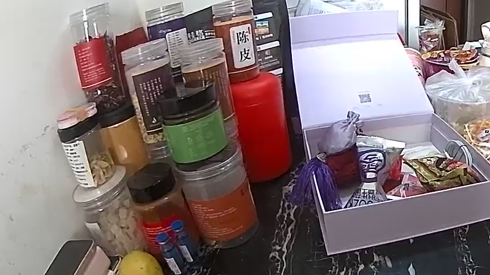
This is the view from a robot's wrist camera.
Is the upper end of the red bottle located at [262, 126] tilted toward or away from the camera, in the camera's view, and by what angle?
Toward by 20 deg.

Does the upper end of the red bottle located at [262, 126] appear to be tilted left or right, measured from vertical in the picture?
Left.

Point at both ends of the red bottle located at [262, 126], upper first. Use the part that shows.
[254, 73] and [271, 179]

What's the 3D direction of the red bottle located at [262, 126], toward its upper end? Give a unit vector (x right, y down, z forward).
[-0.19, -0.92, -0.35]

